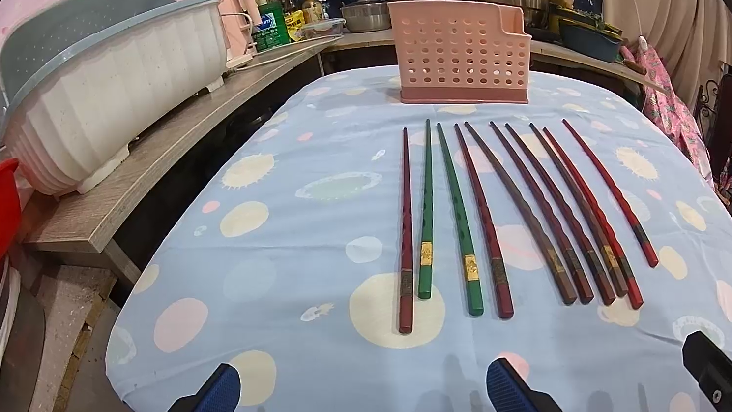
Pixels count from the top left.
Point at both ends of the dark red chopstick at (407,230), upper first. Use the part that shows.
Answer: (404,127) and (405,333)
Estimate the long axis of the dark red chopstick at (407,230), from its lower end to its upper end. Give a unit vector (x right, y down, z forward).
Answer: [0.09, -0.63, 0.77]
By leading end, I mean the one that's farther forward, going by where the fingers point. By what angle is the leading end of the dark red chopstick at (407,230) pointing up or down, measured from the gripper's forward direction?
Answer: Up by 37°.
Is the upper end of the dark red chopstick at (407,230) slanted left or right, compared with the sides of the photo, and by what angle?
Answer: 0°.
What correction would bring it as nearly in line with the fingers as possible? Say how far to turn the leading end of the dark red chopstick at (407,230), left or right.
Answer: Turn it left by 8°.
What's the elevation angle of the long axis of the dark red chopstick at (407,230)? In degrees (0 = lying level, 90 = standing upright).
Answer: 0°.
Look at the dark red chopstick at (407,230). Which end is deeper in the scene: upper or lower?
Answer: Upper.
